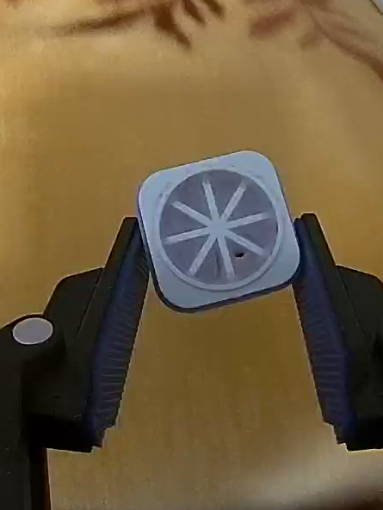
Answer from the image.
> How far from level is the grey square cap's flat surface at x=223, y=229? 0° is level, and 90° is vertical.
27°
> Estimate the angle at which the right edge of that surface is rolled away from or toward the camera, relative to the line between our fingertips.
toward the camera by 2°
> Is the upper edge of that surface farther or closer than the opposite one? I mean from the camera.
farther
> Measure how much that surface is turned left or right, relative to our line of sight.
left by 1°
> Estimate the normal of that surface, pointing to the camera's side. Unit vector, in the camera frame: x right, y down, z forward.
[-0.07, -0.14, -0.99]
